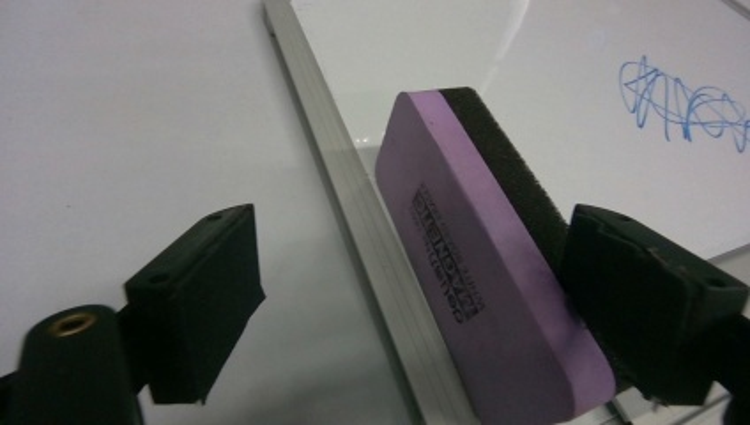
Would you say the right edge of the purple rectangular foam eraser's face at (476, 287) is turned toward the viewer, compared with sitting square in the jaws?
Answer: yes
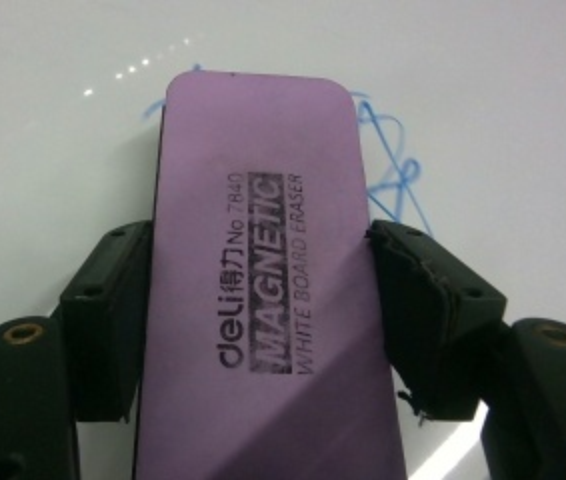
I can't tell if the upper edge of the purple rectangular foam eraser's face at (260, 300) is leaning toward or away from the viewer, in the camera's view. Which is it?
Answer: away
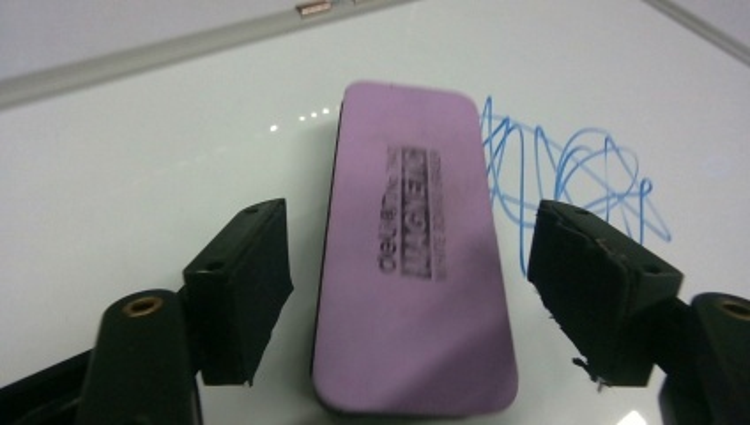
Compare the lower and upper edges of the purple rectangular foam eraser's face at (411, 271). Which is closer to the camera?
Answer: the lower edge
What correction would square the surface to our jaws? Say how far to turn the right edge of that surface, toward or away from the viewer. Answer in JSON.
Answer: {"turn": "toward", "degrees": 5}
